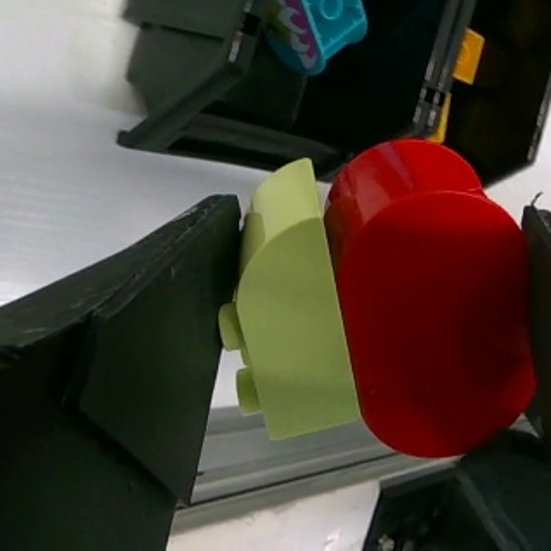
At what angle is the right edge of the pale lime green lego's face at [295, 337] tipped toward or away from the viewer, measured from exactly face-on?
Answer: 0°
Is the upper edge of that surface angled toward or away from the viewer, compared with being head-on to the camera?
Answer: toward
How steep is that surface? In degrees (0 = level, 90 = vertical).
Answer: 43°
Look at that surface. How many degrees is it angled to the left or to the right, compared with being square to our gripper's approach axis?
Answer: right by 11°
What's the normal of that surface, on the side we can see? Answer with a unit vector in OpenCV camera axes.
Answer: (-0.04, 0.38, -0.92)
